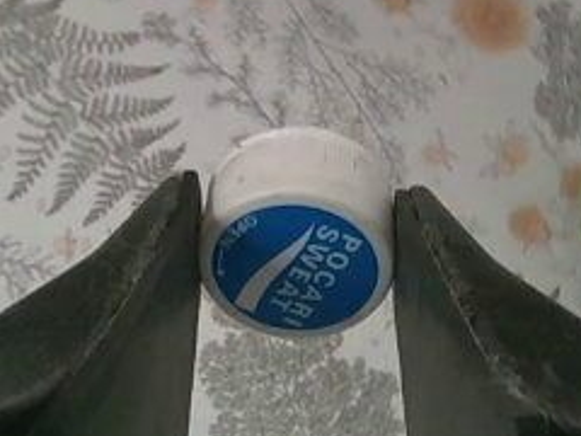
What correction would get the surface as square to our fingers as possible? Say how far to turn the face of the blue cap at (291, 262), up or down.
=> turn it 21° down
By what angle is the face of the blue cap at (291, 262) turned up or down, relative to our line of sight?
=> 40° down
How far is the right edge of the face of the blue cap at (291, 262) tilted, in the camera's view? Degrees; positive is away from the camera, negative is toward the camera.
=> -3
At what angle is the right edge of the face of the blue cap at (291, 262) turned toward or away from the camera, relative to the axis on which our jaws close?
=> 1° toward the camera
